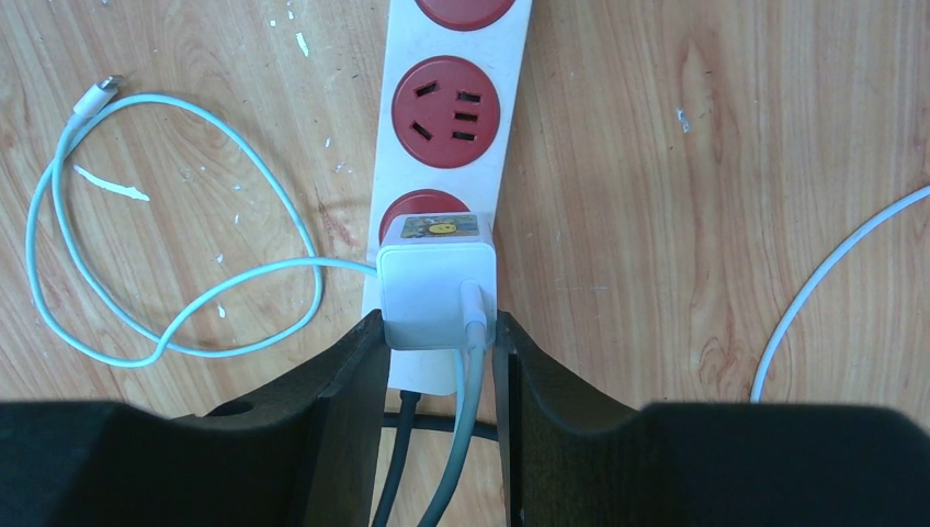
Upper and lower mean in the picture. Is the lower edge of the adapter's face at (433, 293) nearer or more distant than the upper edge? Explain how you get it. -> Normal (right, down, forward): (0.01, 0.31, -0.95)
Result: More distant
